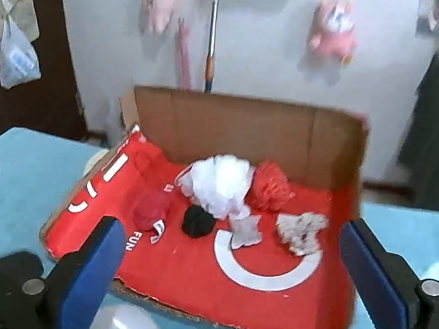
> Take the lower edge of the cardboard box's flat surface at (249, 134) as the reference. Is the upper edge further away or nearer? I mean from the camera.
Nearer
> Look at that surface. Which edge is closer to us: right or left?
The right edge
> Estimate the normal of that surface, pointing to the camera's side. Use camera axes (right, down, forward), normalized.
x=-0.34, y=0.57, z=-0.75
